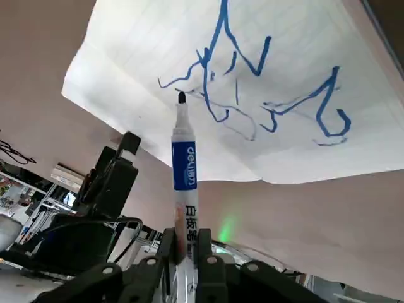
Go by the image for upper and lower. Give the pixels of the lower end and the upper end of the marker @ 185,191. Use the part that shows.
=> 190,302 and 181,91
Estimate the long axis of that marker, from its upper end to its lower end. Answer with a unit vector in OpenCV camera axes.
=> (0.04, 1.00, 0.01)
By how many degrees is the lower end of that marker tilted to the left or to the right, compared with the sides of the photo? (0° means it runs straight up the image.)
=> Right by 2 degrees.
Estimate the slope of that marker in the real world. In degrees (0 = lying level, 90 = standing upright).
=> 55 degrees.
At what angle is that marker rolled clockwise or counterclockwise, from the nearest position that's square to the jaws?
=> CCW by 2 degrees.
